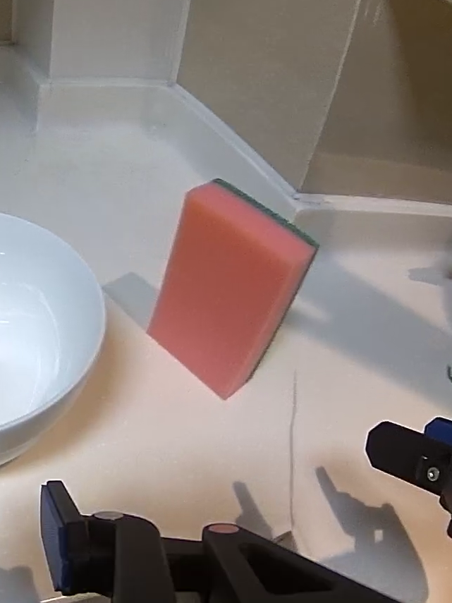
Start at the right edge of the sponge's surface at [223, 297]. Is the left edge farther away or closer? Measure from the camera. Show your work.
Normal (right, down, forward): x=-0.52, y=0.39, z=-0.76
Result: farther away
